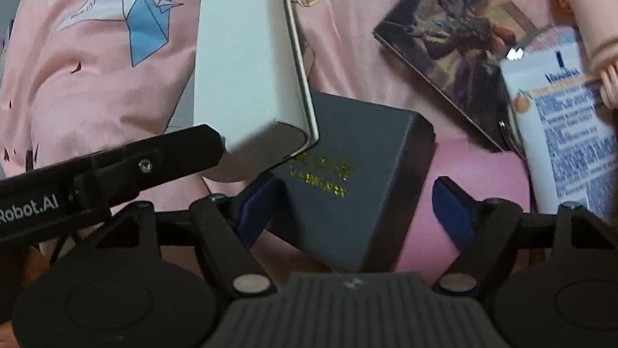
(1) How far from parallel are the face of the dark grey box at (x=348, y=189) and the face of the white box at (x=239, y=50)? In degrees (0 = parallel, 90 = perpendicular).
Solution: 2°
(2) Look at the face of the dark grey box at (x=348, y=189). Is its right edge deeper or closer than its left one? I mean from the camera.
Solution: closer
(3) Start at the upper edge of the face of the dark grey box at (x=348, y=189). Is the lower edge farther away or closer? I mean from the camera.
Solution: closer
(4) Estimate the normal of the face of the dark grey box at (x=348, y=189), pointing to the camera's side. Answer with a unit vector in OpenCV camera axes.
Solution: [-0.55, -0.20, -0.81]
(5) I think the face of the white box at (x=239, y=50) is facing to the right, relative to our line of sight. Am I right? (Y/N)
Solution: N
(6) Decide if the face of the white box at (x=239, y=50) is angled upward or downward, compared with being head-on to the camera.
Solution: up
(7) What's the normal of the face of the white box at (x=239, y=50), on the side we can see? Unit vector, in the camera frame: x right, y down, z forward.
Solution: [-0.57, -0.22, -0.79]
